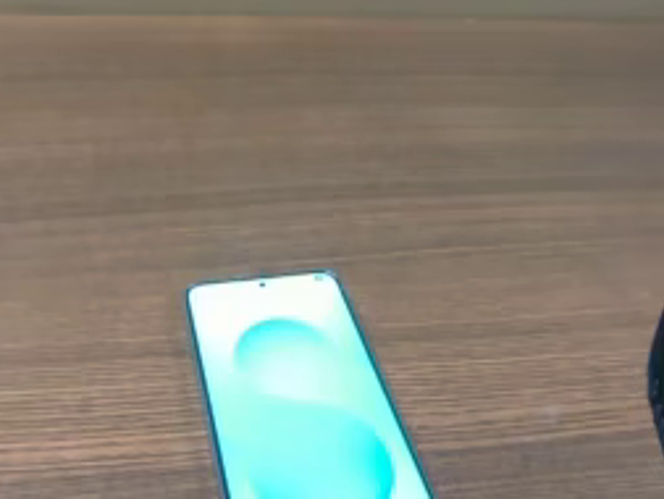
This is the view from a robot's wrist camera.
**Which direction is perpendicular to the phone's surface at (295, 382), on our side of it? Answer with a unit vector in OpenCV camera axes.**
(0.10, -0.76, -0.64)

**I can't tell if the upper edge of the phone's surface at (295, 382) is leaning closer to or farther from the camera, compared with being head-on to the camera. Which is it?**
Farther

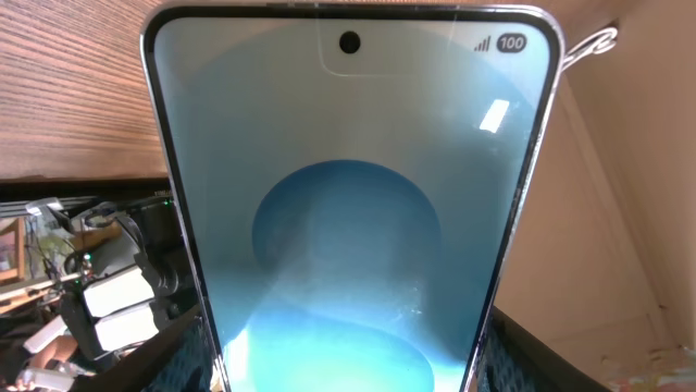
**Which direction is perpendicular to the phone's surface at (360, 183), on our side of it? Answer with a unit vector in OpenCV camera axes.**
(-0.02, 0.43, -0.90)

